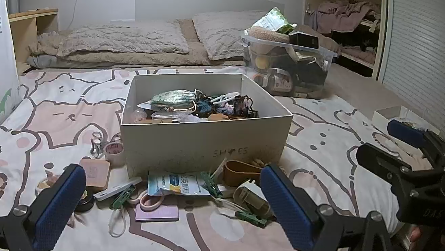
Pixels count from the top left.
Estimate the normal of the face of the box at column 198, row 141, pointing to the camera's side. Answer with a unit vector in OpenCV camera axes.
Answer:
(0.29, 0.49, -0.82)
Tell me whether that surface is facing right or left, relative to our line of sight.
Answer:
Right.
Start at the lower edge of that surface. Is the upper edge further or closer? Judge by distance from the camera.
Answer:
Closer.
